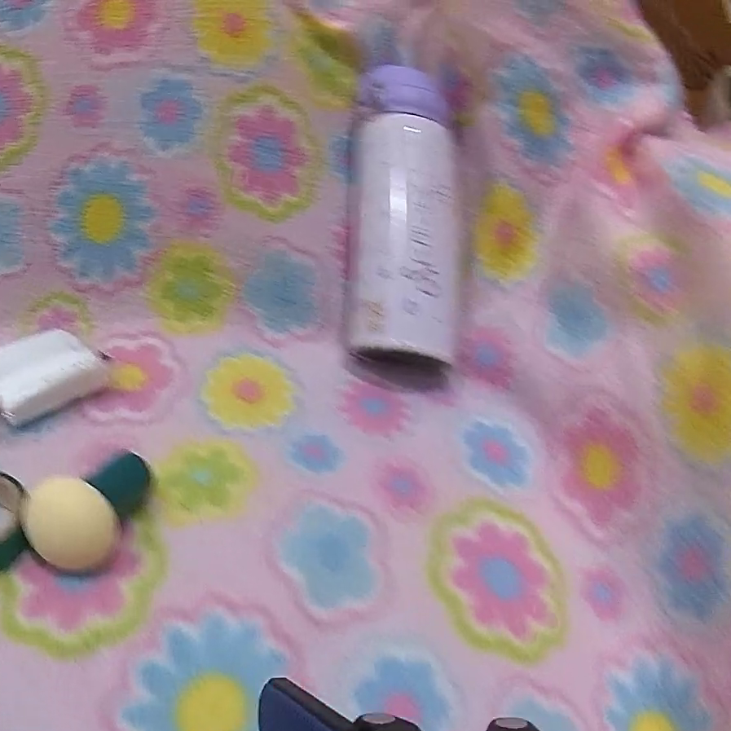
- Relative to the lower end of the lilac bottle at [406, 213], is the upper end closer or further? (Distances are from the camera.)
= further
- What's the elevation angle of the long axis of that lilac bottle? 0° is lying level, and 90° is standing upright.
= 48°
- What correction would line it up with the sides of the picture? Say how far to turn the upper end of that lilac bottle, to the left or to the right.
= turn it right by 1°
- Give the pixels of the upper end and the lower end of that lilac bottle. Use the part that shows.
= [397, 66] and [401, 364]
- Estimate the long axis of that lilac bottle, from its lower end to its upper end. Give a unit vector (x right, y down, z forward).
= (0.11, -0.97, 0.19)
